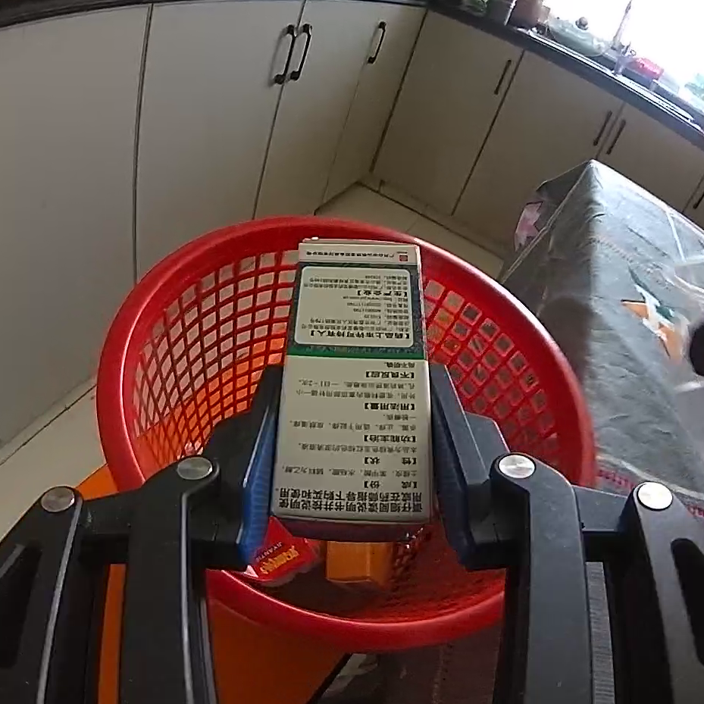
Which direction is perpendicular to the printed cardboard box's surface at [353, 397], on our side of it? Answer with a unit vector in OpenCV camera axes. x=0.00, y=-0.48, z=-0.88
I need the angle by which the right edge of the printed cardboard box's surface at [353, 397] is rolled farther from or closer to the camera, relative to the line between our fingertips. 0 deg
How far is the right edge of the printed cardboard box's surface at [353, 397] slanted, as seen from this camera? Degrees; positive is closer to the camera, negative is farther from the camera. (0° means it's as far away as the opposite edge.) 0
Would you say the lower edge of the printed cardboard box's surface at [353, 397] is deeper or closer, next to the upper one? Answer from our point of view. Closer
